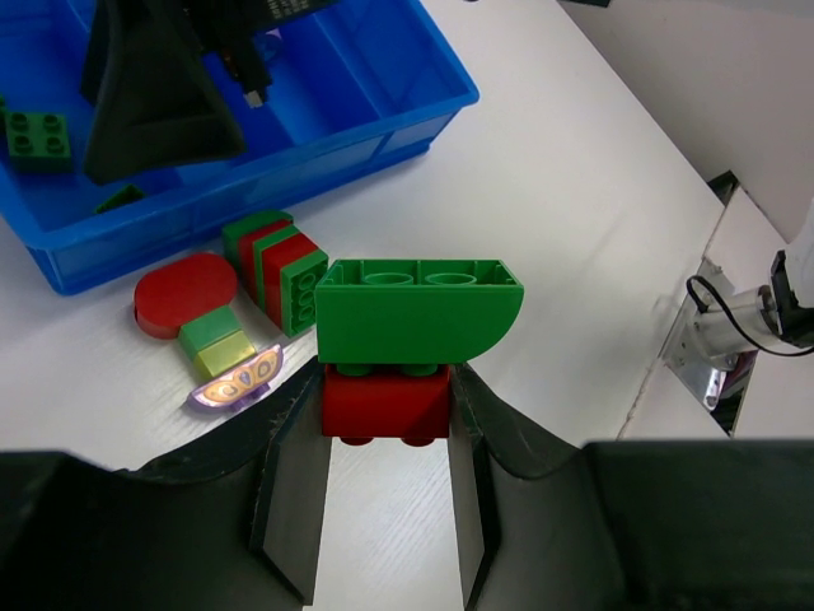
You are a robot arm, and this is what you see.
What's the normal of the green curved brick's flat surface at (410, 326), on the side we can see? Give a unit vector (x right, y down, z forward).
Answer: x=0.00, y=0.34, z=-0.94
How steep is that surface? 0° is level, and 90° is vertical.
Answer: 48°
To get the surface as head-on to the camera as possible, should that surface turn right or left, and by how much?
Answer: 0°
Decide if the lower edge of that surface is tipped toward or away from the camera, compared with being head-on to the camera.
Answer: away
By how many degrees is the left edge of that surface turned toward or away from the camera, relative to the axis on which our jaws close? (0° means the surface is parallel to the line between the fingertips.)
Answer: 0°
